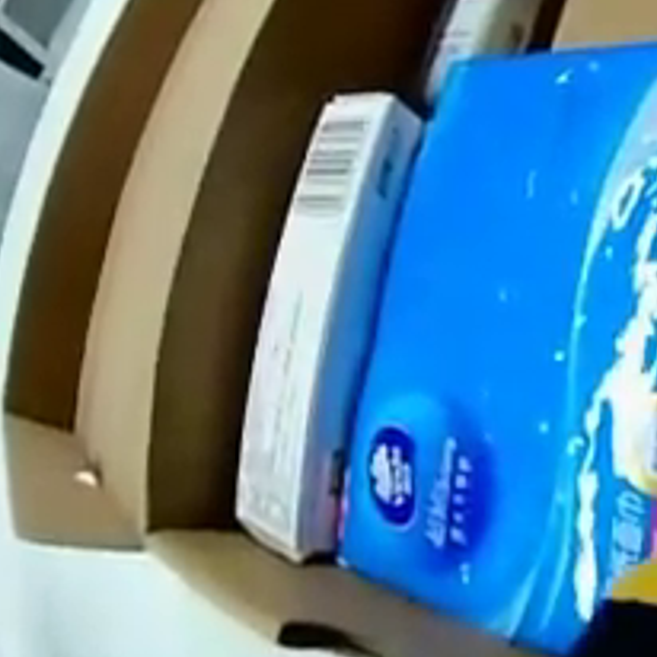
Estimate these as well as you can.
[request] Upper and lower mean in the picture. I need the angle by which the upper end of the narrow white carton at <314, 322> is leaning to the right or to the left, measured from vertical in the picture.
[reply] Right by 12 degrees.
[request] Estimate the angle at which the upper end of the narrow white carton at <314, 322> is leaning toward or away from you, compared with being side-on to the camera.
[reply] Away by 3 degrees.
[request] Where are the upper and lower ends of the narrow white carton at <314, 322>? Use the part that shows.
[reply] <382, 91> and <284, 560>
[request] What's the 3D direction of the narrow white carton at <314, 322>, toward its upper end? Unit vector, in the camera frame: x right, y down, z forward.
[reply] (0.24, -0.97, 0.05)
